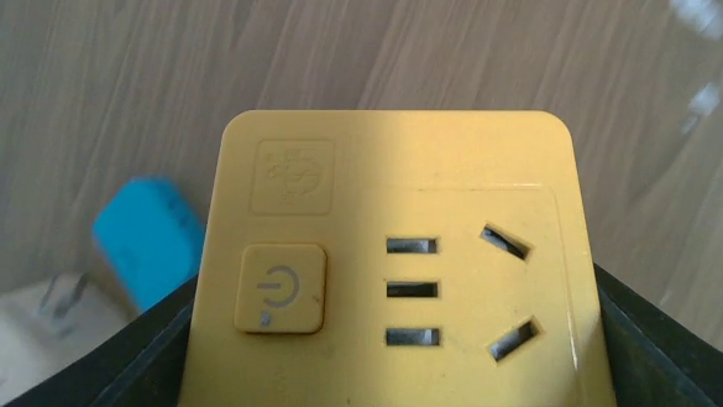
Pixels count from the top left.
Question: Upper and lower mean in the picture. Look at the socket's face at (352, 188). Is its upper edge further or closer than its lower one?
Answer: further

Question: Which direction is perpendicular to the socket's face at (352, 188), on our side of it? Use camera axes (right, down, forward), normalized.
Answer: [-0.03, -0.24, -0.97]

